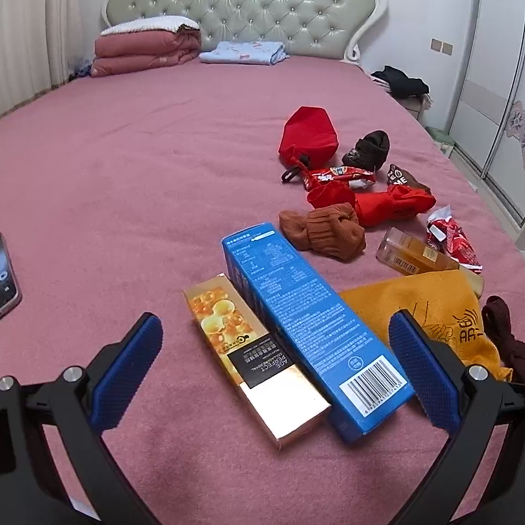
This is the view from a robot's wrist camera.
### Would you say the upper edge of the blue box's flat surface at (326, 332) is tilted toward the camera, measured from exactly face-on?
no

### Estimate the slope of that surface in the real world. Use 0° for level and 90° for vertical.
5°

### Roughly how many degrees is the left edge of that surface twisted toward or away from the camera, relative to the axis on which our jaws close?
away from the camera by 2°

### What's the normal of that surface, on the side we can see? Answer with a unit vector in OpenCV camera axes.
[-0.05, -0.69, -0.73]

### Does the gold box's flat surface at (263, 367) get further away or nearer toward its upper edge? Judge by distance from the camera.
further away

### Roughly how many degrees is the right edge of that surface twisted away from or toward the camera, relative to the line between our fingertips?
toward the camera by 1°

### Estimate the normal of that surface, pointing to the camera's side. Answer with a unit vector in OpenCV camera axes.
[-0.04, -0.72, -0.69]

